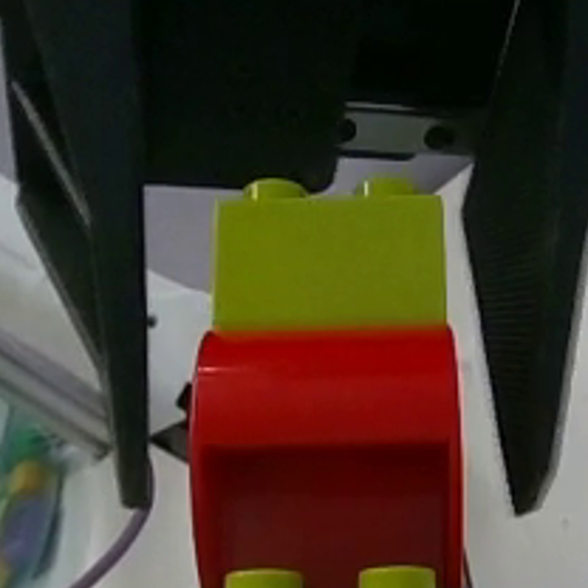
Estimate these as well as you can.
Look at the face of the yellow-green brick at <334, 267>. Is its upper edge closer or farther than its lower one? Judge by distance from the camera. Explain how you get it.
Normal (right, down, forward): x=-0.01, y=-0.35, z=-0.94
Result: farther

